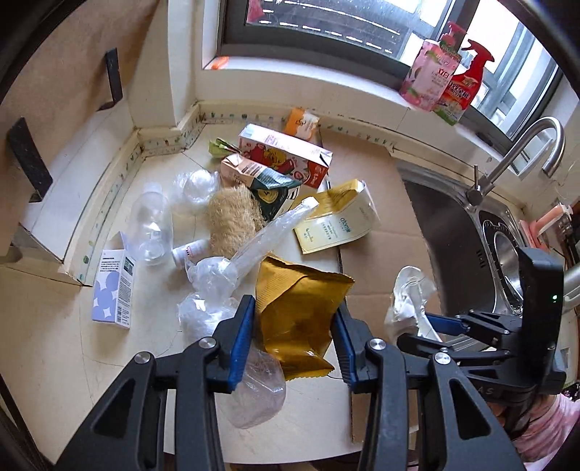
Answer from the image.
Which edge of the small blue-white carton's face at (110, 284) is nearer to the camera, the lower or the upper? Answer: Lower.
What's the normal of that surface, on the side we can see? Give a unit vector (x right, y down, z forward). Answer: x=0.20, y=-0.51, z=-0.83
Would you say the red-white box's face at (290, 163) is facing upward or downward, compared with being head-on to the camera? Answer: Down.
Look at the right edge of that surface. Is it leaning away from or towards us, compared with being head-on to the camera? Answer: Towards.
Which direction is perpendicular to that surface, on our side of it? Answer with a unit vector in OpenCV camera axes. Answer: x=-0.29, y=0.80, z=-0.52
